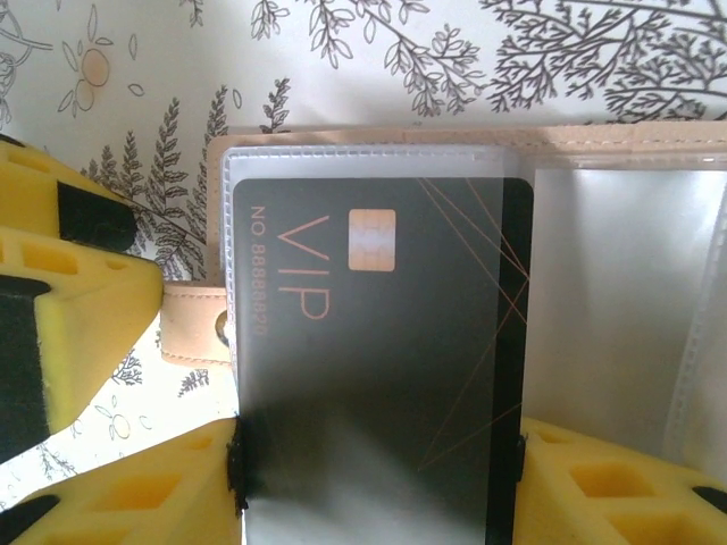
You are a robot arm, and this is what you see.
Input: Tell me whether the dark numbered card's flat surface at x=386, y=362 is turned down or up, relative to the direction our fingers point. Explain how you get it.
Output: Normal (right, down, forward): (-0.19, 0.13, -0.97)
Fingers: (0.00, -0.42, 0.91)
Result: Up
